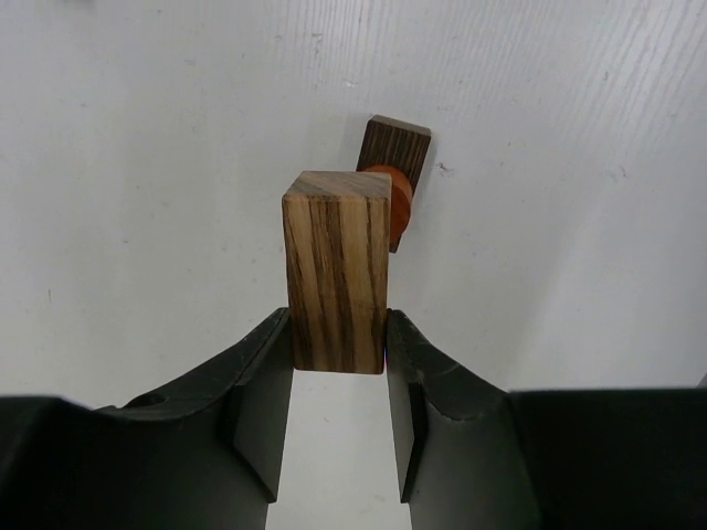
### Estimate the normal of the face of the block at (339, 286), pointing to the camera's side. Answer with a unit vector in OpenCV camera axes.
[-0.07, 0.44, -0.90]

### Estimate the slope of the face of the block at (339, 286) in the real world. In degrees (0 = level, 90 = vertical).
5 degrees

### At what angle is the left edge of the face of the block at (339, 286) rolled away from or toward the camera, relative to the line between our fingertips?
4 degrees away

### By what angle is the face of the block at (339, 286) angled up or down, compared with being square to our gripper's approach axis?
24 degrees up

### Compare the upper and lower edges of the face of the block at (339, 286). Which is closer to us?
upper

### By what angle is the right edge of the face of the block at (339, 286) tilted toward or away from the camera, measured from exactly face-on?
6 degrees toward

